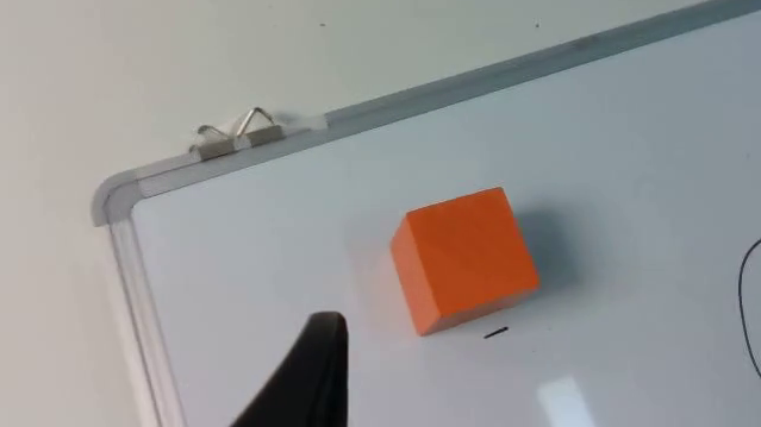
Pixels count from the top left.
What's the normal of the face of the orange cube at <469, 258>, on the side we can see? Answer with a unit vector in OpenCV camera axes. x=0.11, y=-0.37, z=-0.92
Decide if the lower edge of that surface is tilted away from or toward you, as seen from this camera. Toward me
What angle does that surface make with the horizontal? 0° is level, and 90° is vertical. 1°
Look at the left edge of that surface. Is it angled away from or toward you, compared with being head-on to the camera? Toward me
